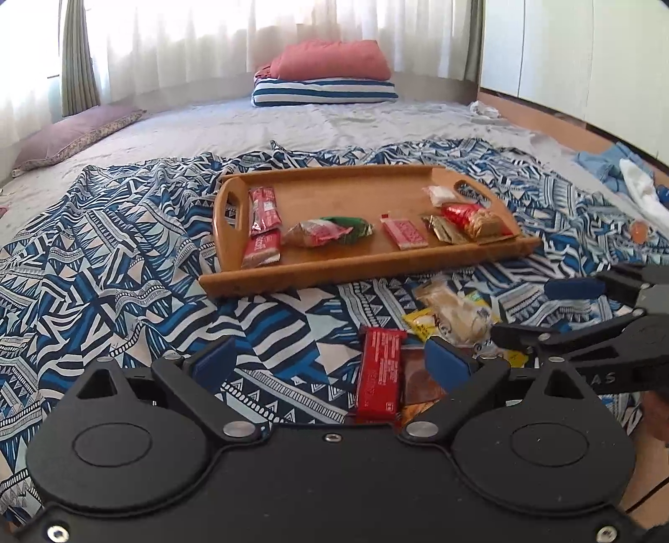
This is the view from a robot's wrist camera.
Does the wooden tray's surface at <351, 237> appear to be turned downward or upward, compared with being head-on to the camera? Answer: Upward.
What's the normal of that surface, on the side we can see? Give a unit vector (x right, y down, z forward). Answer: x=0.01, y=-0.82, z=-0.57
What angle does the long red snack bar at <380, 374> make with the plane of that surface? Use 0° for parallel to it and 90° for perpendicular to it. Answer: 3°.
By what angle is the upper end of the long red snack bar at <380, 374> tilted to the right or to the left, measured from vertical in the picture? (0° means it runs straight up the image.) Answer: To the right by 5°.
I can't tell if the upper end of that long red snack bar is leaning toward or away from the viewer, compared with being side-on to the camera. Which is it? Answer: Away from the viewer.
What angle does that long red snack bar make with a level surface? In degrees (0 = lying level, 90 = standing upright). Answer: 2°.
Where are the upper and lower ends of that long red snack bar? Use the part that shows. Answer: <383, 328> and <375, 420>
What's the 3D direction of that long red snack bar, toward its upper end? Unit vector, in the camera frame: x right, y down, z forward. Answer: x=0.16, y=-0.60, z=0.79
